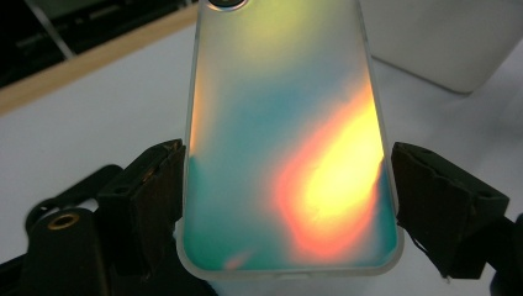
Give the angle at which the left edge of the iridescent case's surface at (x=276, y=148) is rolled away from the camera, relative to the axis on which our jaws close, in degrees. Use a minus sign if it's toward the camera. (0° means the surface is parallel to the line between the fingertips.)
3
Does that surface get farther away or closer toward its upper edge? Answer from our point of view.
Farther away.
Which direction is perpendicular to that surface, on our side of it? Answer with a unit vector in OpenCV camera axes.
[-0.05, -0.33, -0.94]
